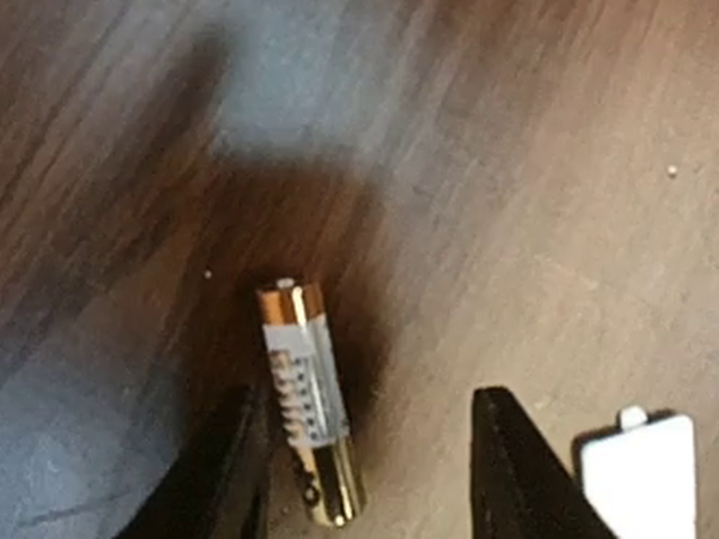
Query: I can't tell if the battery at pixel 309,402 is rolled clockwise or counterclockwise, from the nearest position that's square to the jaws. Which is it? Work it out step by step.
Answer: Ends: upper 284,278; lower 337,526
Axis, lower to upper (right, down, forward): x=-0.17, y=-0.95, z=-0.25
Fingers: x=0.01, y=-0.67, z=0.74
Result: Counterclockwise
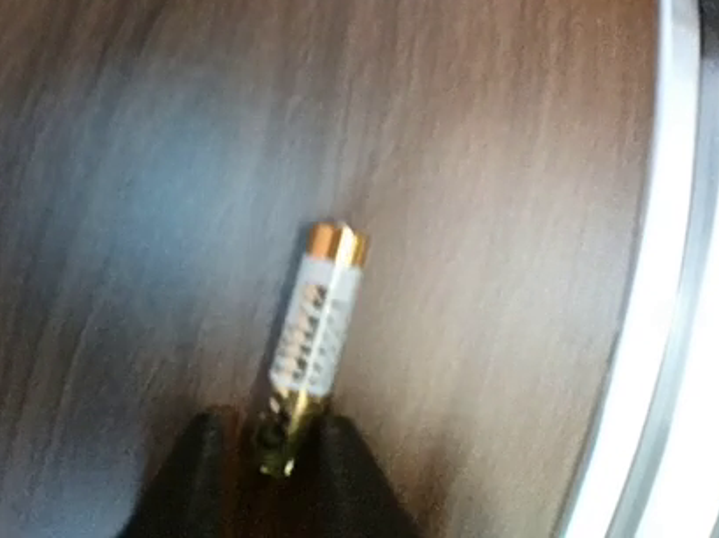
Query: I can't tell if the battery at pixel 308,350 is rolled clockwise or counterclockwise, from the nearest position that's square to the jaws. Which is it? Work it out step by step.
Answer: Ends: upper 344,224; lower 269,475
Axis, lower to upper (right, down, forward): x=0.26, y=-0.96, z=-0.05
Fingers: x=-0.13, y=-0.61, z=0.79
Result: Clockwise
